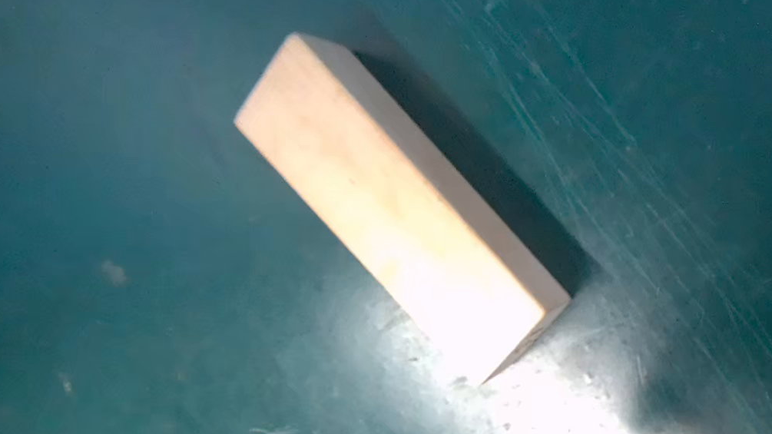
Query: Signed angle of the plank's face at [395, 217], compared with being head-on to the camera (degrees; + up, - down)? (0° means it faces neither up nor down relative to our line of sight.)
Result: -6
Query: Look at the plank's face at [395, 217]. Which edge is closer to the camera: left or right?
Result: Right.
